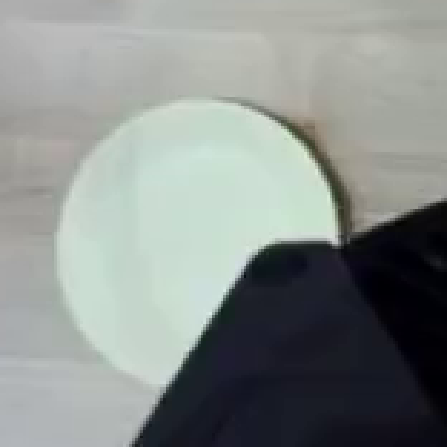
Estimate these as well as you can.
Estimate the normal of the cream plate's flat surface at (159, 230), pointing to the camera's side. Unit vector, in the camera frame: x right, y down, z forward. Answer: [-0.56, 0.08, -0.82]
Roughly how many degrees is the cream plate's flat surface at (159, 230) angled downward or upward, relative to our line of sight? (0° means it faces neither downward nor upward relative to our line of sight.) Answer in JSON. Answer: {"direction": "down", "degrees": 6}
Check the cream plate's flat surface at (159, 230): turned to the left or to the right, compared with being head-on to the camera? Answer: Left.
